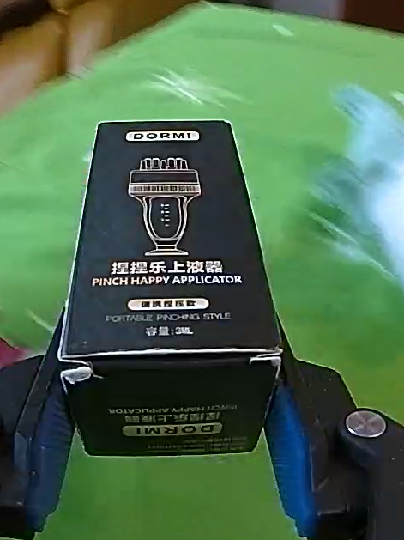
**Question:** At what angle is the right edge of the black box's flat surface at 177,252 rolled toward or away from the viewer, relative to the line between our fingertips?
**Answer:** 0 deg

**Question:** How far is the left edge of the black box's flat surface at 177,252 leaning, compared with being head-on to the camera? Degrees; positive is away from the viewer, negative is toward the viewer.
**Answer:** -1

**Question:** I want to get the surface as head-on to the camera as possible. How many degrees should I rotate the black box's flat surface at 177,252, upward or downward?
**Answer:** turn it down by 42 deg

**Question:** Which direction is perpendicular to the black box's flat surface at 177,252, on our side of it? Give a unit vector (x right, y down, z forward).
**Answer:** [0.05, -0.65, -0.76]

